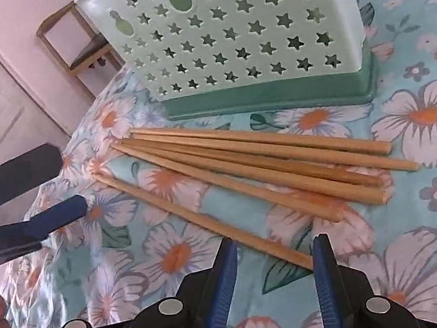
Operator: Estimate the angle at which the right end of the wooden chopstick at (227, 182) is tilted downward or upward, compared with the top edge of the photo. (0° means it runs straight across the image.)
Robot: 17° down
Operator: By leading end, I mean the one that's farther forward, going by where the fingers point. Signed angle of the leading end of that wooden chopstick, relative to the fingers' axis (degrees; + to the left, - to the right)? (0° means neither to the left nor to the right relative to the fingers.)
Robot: 57
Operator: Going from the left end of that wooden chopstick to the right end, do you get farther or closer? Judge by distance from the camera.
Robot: closer
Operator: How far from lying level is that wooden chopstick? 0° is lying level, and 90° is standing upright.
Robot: 5°
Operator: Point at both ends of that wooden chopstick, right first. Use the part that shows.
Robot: (342, 217) and (113, 145)
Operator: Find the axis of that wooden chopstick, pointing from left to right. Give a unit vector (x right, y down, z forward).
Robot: (0.73, 0.20, -0.65)
